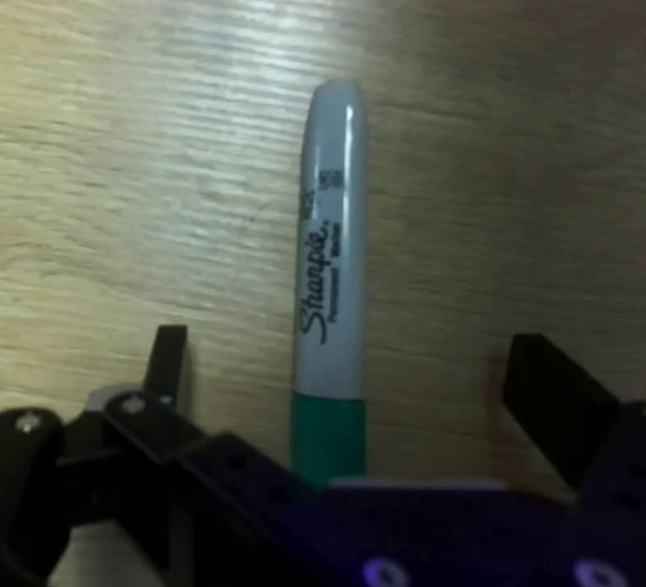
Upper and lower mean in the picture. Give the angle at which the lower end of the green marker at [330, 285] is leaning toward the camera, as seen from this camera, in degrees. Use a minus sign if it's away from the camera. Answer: 2
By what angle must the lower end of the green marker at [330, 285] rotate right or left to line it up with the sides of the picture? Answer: Turn it 3 degrees right.
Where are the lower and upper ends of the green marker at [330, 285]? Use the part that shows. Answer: [322, 486] and [340, 81]
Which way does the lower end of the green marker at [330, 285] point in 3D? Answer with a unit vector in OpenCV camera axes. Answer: (-0.04, 1.00, -0.02)
